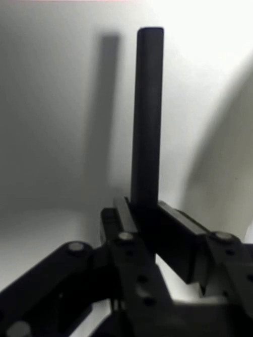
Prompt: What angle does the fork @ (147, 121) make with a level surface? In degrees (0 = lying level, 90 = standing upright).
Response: 5 degrees.

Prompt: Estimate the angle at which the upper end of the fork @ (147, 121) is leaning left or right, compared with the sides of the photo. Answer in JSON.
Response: {"direction": "right", "degrees": 2}

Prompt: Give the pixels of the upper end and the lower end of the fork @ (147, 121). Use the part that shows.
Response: (150, 27) and (143, 207)

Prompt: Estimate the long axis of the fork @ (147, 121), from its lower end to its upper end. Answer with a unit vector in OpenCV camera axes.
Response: x=0.02, y=-0.97, z=-0.24

